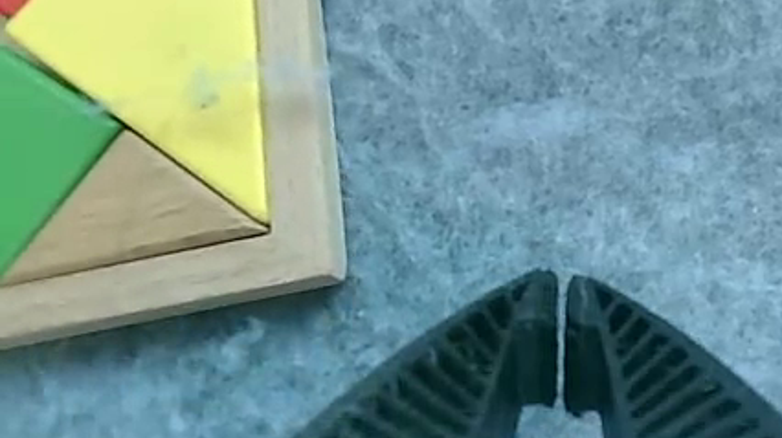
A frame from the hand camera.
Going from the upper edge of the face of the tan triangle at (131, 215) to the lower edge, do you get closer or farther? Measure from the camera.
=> Closer
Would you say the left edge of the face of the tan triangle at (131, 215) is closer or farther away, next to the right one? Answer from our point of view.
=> Farther away
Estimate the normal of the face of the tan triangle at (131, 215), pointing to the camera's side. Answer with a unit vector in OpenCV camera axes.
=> x=-0.29, y=-0.19, z=-0.94
